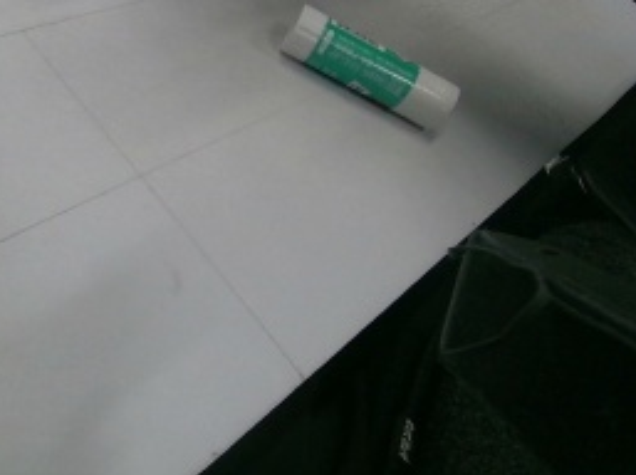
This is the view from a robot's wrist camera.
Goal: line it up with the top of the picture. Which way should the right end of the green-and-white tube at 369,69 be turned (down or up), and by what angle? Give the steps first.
Ends: right 450,113; left 291,27
Result: Turn it 28° up.
